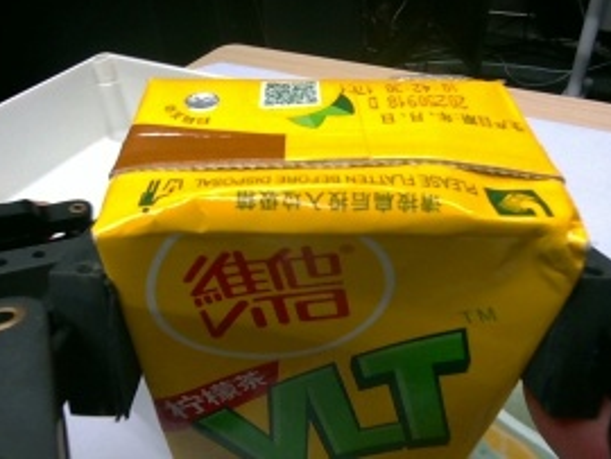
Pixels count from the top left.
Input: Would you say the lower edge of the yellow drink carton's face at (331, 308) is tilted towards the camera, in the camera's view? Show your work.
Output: Normal (right, down, forward): [0.02, 0.59, -0.80]
Result: no
